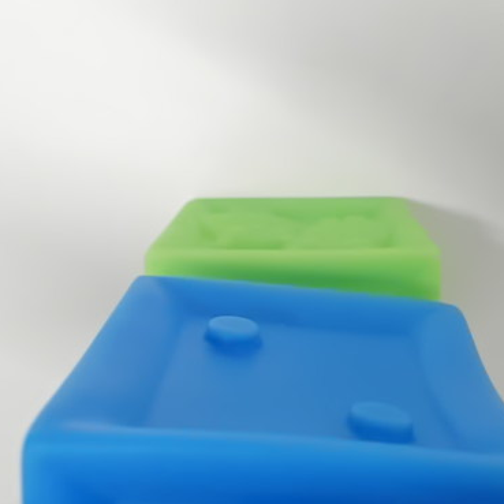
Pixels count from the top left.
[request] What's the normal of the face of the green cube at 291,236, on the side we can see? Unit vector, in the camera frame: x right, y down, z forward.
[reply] [-0.02, -0.96, -0.27]
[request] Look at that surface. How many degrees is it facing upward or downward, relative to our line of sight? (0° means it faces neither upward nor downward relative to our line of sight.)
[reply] 76 deg up
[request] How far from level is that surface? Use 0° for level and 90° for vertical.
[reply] 89 deg
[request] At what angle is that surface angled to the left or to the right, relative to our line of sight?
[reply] 1 deg left
